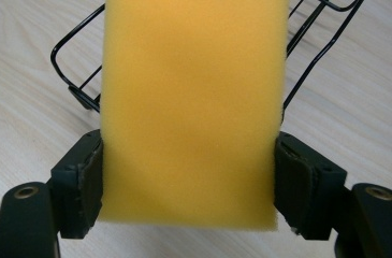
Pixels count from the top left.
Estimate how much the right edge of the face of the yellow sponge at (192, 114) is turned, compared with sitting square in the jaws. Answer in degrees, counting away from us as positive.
-3

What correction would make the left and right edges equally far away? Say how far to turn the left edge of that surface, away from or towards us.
Turn it 4° away from us

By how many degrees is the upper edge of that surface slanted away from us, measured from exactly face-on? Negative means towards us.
0

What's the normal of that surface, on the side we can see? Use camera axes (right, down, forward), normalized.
x=0.09, y=0.06, z=-0.99

